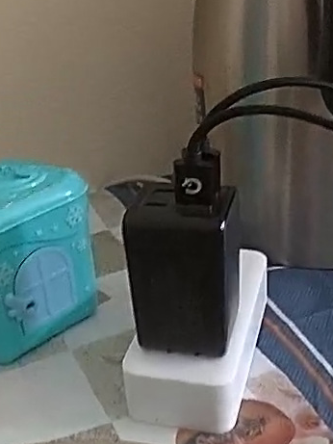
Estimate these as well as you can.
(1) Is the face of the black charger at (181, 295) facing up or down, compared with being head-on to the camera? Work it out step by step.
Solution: Normal (right, down, forward): [-0.20, 0.46, -0.86]
Result: Down.
